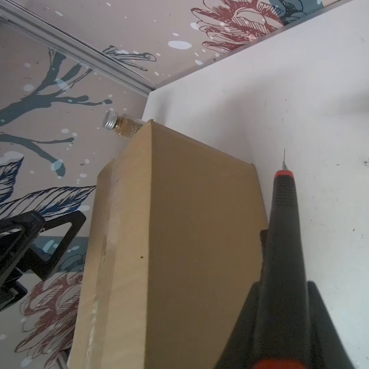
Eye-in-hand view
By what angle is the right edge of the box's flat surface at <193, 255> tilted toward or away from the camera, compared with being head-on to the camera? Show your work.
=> Normal (right, down, forward): (0.55, -0.42, -0.72)
Result: 36° away.
